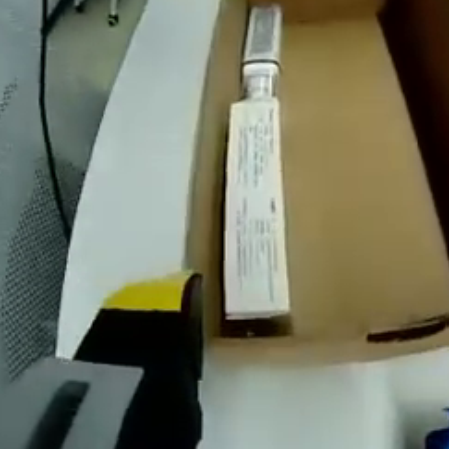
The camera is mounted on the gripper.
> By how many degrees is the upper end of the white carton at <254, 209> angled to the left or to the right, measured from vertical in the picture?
0 degrees
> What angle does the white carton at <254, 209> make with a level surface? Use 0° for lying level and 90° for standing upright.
1 degree
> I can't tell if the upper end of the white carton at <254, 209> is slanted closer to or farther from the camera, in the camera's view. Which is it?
farther
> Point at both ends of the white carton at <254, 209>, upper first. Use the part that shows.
<256, 98> and <256, 319>
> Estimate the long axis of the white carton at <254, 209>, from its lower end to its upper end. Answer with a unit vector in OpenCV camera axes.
x=0.05, y=-0.92, z=0.40
